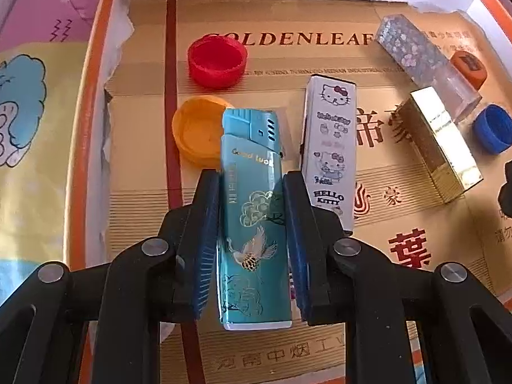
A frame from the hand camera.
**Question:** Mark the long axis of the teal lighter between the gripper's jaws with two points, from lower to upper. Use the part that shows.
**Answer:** (252, 329) and (253, 109)

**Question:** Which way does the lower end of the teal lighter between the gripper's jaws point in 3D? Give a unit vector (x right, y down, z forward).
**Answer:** (0.00, 0.95, -0.31)

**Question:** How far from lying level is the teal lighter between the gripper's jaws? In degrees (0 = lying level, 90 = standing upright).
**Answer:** 3 degrees.

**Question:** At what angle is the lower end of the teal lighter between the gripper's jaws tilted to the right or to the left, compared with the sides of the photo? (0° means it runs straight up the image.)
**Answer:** 0 degrees.

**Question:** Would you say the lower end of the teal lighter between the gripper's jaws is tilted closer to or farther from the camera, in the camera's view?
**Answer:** Closer.

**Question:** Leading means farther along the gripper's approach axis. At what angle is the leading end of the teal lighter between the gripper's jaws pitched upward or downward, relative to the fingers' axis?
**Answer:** Up by 40 degrees.

